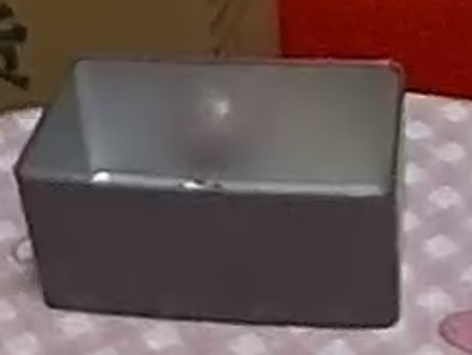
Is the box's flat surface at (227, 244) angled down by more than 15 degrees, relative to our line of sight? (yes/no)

yes

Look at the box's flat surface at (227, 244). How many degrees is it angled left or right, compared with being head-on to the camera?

12 degrees left

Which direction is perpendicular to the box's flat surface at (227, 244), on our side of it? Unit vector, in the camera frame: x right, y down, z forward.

x=-0.15, y=0.59, z=-0.80

